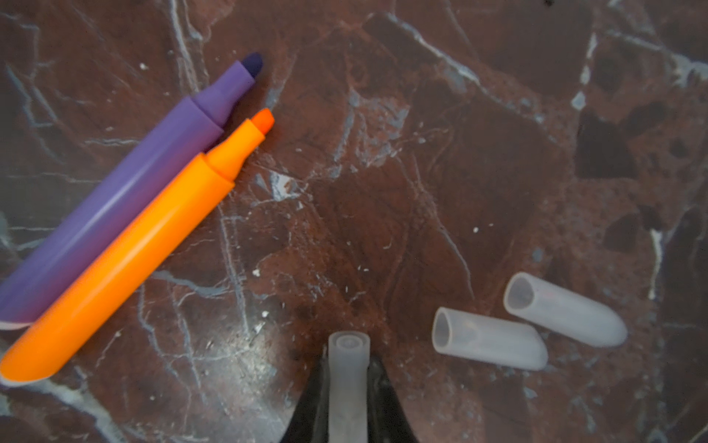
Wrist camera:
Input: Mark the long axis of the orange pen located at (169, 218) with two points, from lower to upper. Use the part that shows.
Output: (9, 386) and (270, 112)
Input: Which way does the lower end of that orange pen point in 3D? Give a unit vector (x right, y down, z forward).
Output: x=-0.71, y=0.70, z=-0.04
